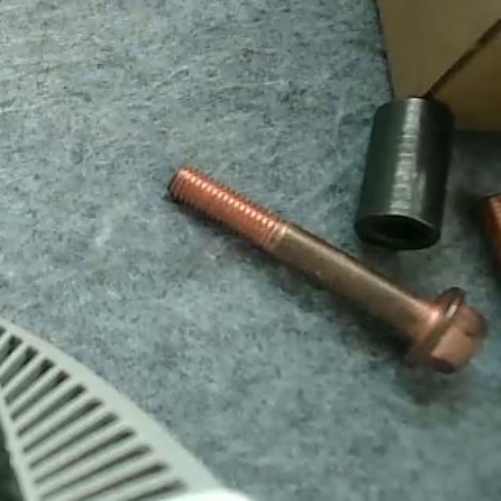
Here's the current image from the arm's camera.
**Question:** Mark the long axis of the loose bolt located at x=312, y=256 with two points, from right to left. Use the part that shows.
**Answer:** x=476, y=353 and x=173, y=175

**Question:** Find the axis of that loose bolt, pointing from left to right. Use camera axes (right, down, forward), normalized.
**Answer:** x=0.84, y=0.53, z=-0.05

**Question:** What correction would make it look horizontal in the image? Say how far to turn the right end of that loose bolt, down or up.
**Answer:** turn it 30 degrees up

